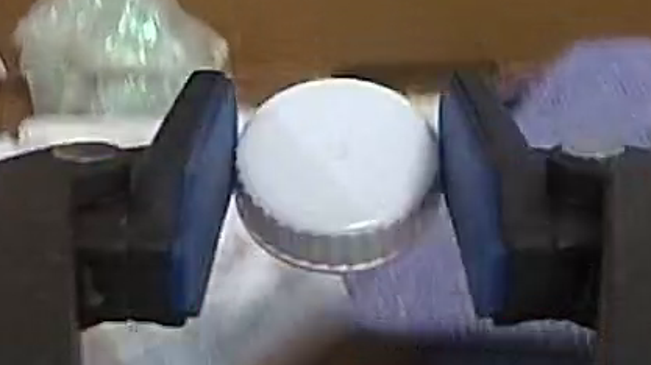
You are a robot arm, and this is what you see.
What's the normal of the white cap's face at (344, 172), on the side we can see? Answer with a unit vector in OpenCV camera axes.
(-0.02, -0.46, -0.89)
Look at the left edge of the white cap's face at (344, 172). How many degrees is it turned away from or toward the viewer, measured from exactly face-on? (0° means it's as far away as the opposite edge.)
0°
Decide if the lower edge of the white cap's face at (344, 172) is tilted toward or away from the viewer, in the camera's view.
toward
